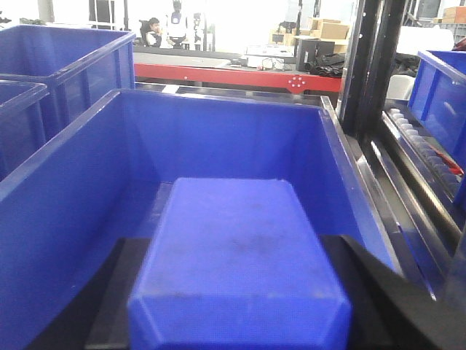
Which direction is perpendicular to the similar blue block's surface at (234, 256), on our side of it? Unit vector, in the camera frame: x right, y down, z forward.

x=0.04, y=-0.91, z=-0.41

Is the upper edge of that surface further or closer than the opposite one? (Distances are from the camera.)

Further

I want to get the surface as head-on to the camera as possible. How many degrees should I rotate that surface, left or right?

Turn it 4° left

